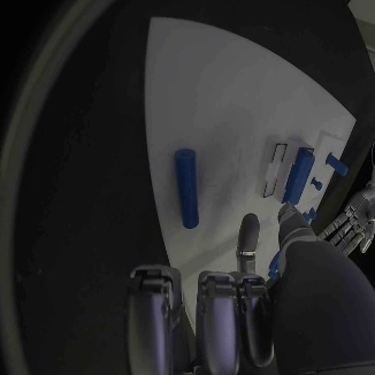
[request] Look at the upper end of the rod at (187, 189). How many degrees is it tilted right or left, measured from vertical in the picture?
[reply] 5 degrees left
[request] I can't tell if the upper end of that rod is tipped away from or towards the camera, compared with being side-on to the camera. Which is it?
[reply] Towards the camera
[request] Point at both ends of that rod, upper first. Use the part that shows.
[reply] (184, 148) and (191, 228)
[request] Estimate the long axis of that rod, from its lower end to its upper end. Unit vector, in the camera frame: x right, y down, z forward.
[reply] x=-0.10, y=-0.85, z=-0.52
